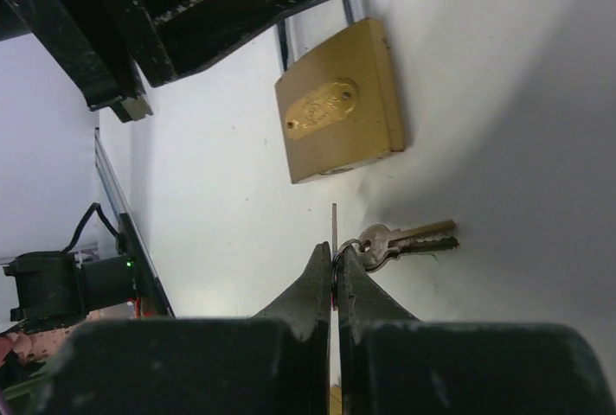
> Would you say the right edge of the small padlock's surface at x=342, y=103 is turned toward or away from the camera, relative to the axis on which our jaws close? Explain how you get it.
Normal (right, down, forward): (-0.75, 0.12, -0.65)
Line between the fingertips: (1.00, 0.00, -0.09)
Result: Toward
